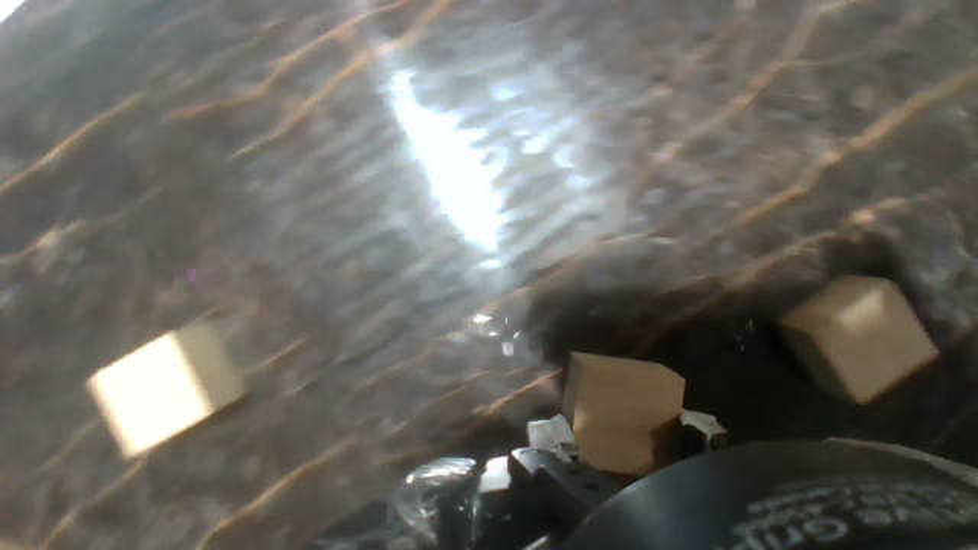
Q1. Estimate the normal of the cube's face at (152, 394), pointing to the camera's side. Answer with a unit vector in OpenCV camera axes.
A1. (-0.05, 0.04, -1.00)

